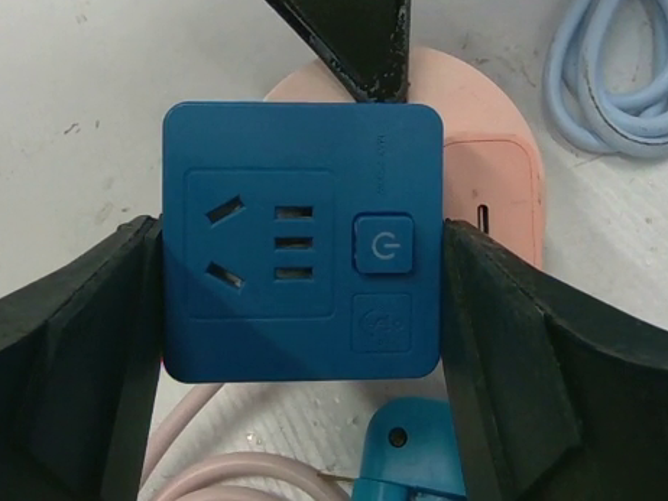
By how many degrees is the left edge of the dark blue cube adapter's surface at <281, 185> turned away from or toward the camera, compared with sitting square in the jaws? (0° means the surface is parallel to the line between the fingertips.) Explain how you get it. Normal (right, down, forward): [0.09, 0.10, -0.99]
Line between the fingertips: [1.00, 0.00, 0.04]
Result: Toward by 3 degrees
